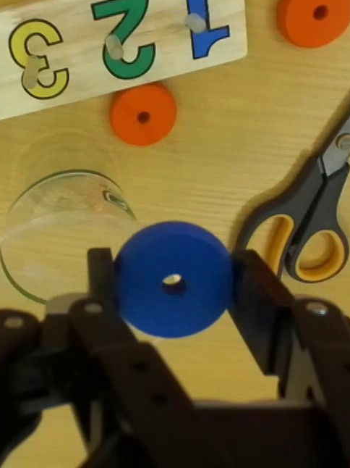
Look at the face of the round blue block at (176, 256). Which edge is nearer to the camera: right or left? The left edge
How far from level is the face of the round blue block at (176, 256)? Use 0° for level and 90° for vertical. 23°
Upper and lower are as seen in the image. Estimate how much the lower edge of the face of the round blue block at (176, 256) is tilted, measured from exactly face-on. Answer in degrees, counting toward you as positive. -16
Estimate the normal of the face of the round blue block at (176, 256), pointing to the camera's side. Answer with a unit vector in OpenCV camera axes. [0.16, 0.23, -0.96]
